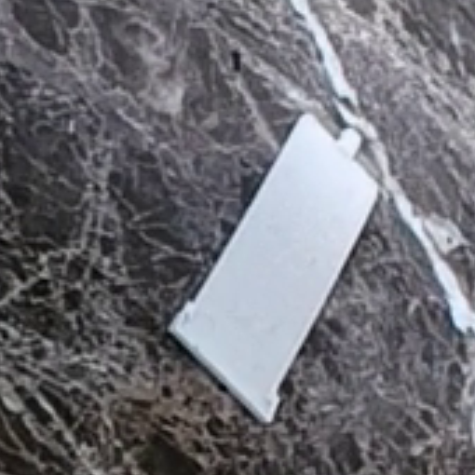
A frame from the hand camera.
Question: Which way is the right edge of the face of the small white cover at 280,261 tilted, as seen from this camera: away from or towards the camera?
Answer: Away from the camera.

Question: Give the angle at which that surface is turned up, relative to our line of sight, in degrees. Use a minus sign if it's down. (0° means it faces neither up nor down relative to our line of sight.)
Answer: 16

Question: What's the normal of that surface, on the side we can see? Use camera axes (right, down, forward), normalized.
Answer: (0.52, -0.26, -0.81)

